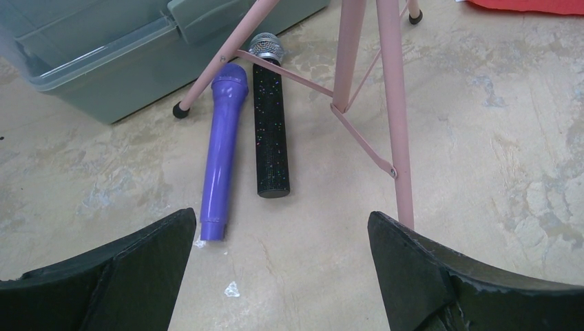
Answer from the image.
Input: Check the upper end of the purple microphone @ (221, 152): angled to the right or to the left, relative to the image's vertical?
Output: To the right.
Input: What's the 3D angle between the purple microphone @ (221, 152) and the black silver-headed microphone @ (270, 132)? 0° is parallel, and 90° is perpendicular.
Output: 8 deg.
